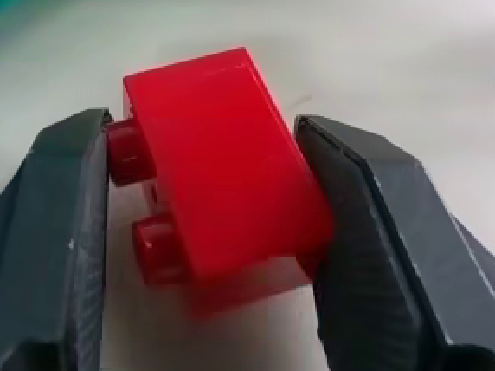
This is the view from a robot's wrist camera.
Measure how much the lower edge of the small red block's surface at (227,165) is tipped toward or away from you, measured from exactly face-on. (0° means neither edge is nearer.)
34° toward me
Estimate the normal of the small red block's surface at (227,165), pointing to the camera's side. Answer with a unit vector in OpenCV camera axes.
(-0.01, -0.53, -0.85)
